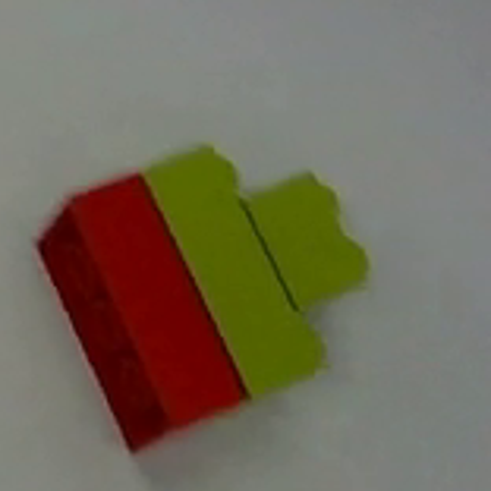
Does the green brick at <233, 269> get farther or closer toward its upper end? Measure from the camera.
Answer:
Farther.
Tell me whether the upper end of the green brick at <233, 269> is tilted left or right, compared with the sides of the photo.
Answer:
Left.
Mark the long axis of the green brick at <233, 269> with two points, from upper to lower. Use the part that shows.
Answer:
<177, 154> and <289, 384>
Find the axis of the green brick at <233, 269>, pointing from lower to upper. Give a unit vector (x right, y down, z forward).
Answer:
x=-0.43, y=-0.89, z=0.16
